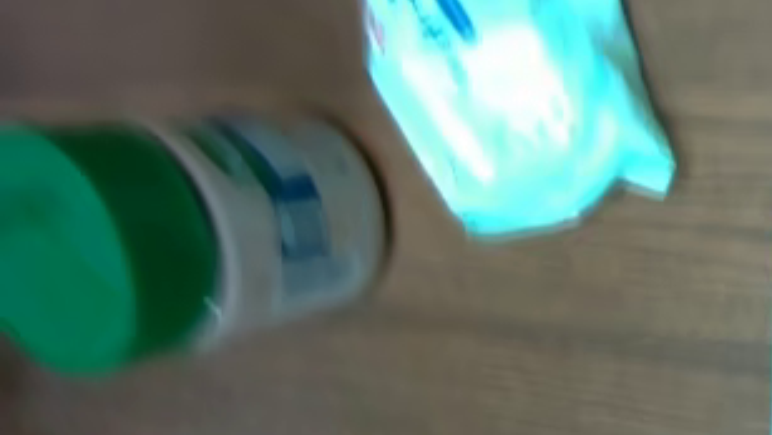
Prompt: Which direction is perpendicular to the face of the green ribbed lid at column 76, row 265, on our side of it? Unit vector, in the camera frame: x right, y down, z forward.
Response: [-0.69, 0.17, -0.71]

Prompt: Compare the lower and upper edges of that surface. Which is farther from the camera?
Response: lower

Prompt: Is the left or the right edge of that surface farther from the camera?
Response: left

